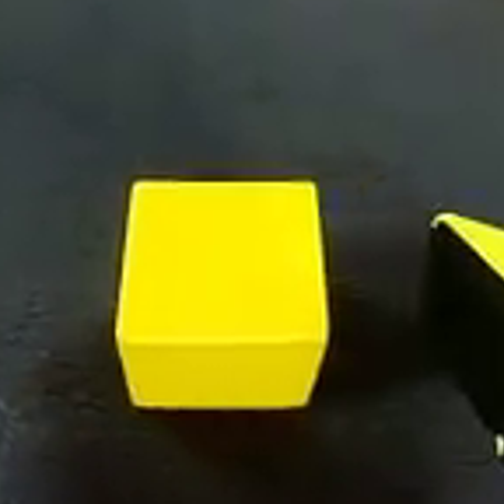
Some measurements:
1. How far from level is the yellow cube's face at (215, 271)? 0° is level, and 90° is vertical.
1 deg
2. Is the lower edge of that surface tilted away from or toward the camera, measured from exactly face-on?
toward
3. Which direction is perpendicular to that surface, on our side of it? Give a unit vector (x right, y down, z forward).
[0.01, -0.53, -0.85]
